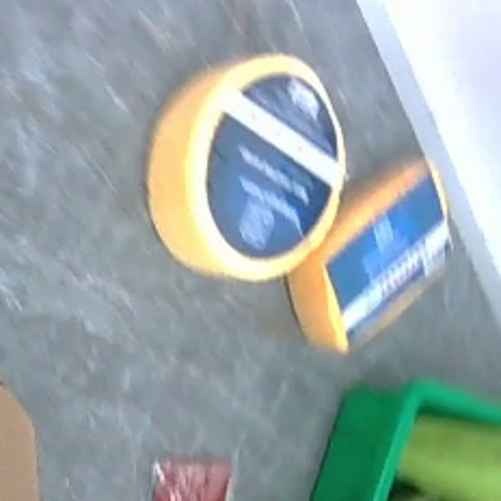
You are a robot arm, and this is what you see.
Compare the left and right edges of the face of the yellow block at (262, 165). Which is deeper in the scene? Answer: The right edge
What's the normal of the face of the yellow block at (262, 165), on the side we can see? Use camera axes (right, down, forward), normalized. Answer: (0.67, 0.07, -0.74)
